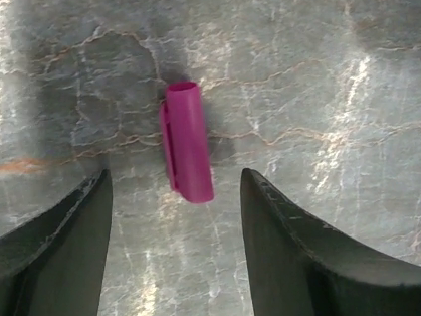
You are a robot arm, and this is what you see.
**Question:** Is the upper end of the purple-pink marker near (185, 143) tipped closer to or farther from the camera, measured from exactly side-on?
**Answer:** Closer to the camera

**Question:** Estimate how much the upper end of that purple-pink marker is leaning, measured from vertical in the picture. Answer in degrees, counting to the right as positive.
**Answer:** -6

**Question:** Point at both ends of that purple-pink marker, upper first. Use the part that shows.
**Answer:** (179, 82) and (191, 204)

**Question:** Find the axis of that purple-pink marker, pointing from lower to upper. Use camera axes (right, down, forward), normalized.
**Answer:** (-0.07, -0.90, -0.42)

